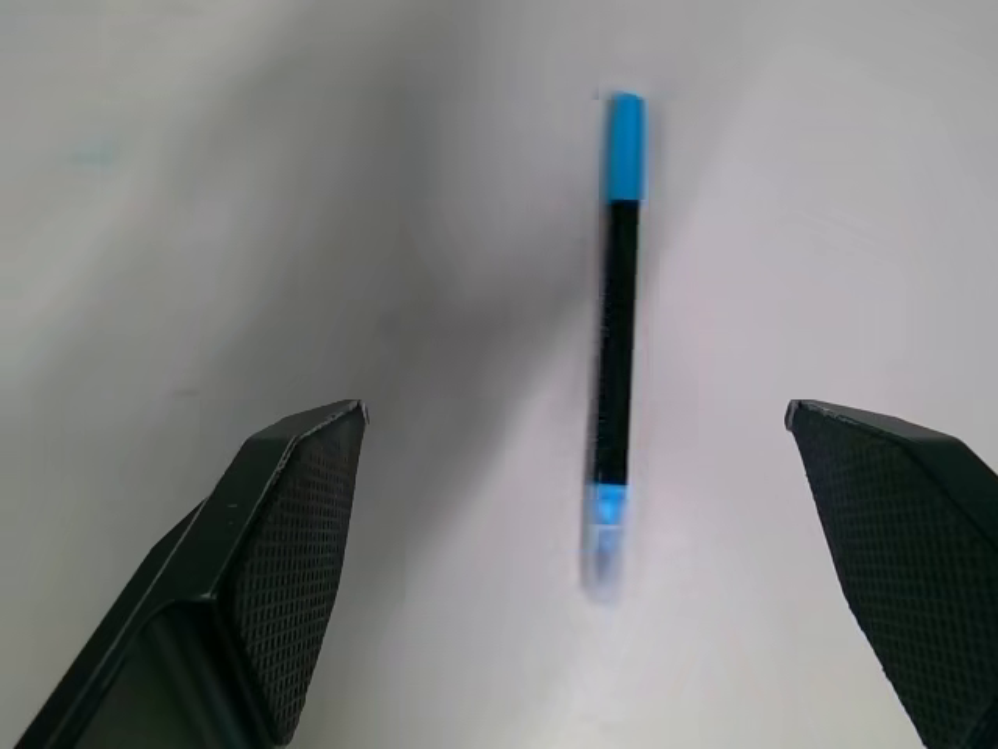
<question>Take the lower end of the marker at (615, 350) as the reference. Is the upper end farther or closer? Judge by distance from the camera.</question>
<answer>farther</answer>
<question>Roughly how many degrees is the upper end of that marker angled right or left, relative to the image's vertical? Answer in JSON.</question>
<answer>{"direction": "right", "degrees": 3}</answer>
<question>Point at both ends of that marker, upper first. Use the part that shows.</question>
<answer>(629, 94) and (601, 598)</answer>
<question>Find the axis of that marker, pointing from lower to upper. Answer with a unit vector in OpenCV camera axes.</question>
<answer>(0.08, -0.99, 0.11)</answer>
